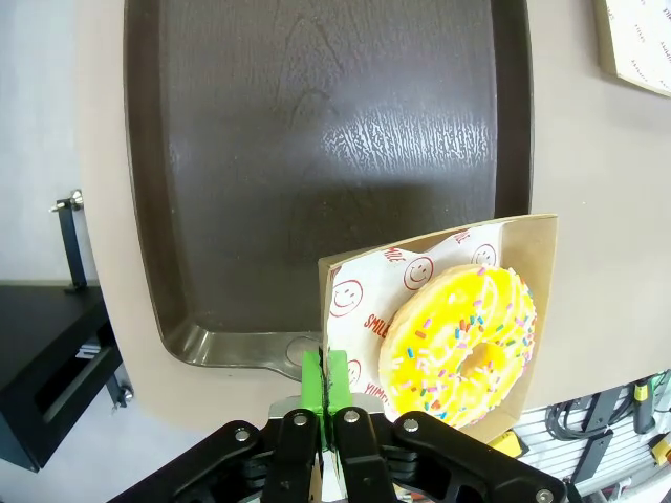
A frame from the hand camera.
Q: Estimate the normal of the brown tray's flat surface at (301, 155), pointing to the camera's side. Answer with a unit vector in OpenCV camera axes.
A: [0.01, 0.31, -0.95]
